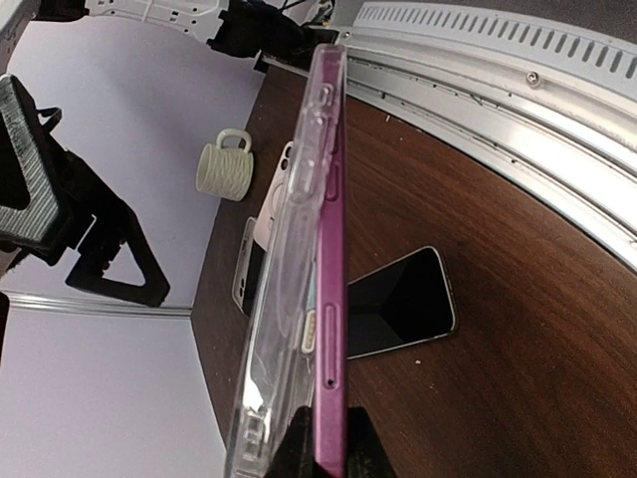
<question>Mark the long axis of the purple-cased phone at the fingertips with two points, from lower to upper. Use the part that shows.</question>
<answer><327, 477> and <337, 93></answer>
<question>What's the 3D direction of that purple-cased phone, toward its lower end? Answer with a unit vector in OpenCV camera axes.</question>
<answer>x=-0.04, y=0.93, z=-0.36</answer>
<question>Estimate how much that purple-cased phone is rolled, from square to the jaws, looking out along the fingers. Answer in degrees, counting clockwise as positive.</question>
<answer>2</answer>
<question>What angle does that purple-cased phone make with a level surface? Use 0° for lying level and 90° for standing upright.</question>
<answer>7 degrees</answer>
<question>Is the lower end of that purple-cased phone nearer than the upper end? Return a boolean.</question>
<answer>true</answer>
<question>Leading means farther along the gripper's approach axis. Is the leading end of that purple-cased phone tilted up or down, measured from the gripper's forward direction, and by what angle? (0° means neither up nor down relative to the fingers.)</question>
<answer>47 degrees up</answer>
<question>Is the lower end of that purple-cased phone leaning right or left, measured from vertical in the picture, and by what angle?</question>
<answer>1 degree left</answer>
